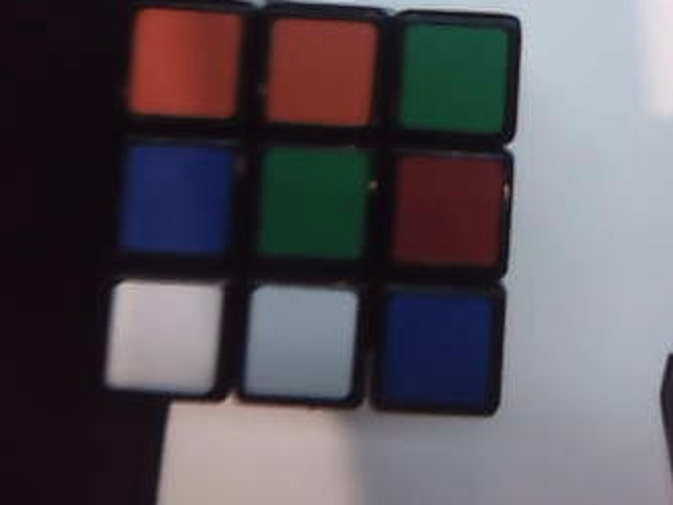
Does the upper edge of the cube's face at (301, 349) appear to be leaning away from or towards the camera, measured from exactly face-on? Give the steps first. Normal (right, down, forward): (-0.08, 0.24, -0.97)
Result: Towards
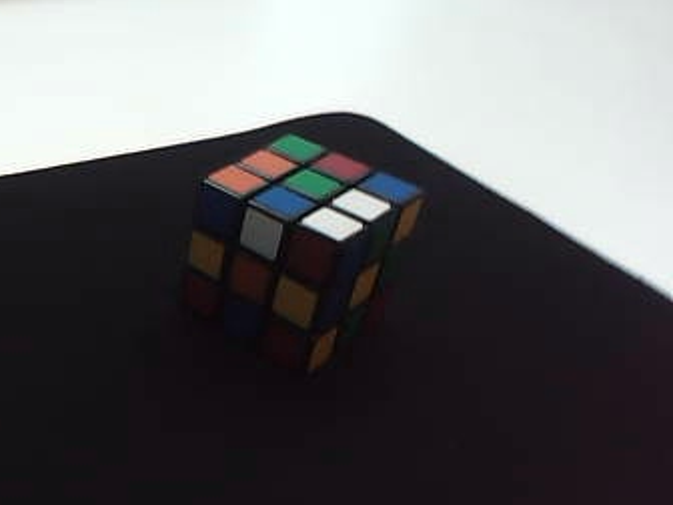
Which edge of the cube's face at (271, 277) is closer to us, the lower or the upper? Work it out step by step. Normal (right, down, forward): (-0.49, 0.35, -0.80)
Result: Upper
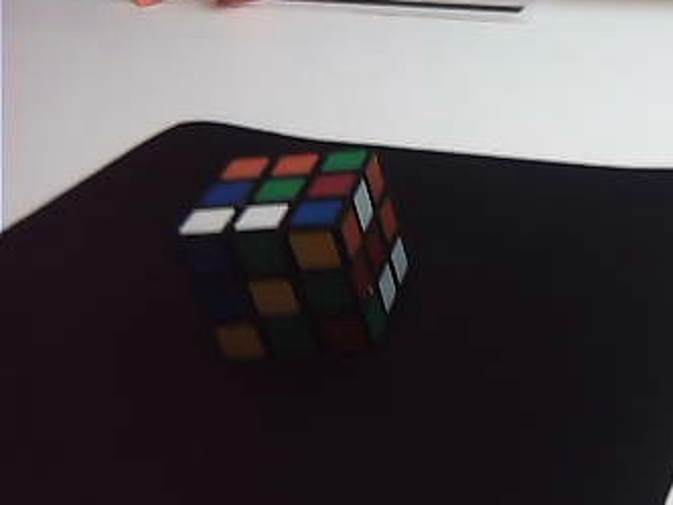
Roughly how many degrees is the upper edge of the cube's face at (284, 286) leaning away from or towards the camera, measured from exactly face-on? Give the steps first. Normal (right, down, forward): (-0.24, 0.56, -0.79)
Result: 38 degrees towards
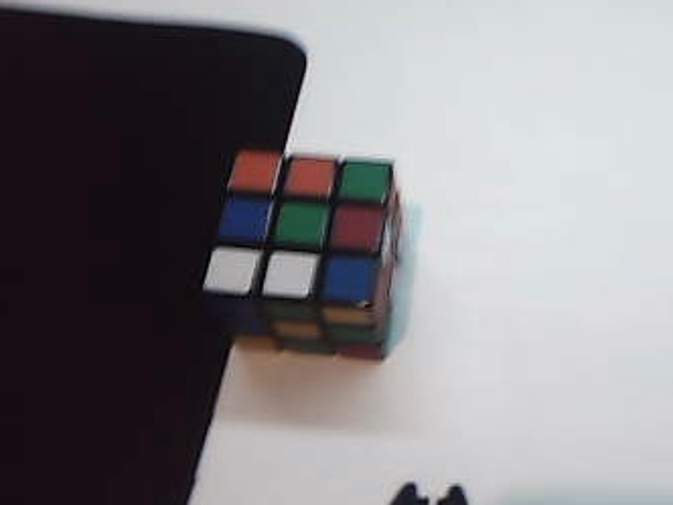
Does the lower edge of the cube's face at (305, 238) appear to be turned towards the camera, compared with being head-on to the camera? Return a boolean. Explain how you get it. Normal (right, down, forward): (-0.13, -0.42, -0.90)
Result: True
